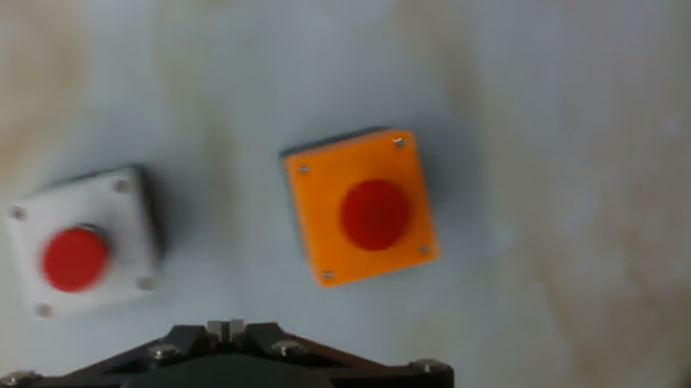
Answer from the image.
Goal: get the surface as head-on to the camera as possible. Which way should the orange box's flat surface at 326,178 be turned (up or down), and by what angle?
turn it 5 degrees up
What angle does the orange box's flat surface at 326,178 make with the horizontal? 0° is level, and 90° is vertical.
2 degrees
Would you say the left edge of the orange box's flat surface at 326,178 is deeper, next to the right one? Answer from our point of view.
no
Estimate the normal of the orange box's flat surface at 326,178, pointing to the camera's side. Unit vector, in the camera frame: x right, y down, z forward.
[0.25, 0.11, -0.96]
